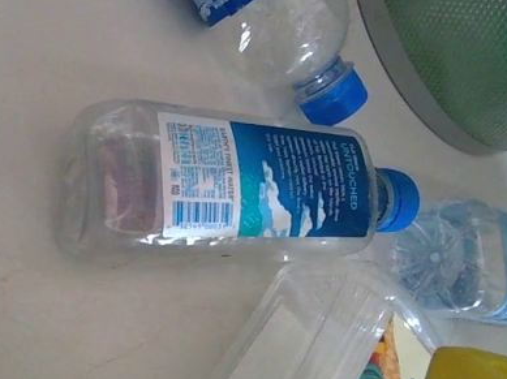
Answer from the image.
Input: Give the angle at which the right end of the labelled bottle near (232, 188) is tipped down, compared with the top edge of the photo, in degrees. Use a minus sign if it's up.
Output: 6
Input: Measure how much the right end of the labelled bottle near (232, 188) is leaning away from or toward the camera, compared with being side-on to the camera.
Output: away by 36°
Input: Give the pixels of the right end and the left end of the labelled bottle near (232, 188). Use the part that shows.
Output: (418, 208) and (61, 169)
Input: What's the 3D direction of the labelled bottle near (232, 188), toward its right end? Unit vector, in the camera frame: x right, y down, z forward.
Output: x=0.82, y=0.09, z=0.56
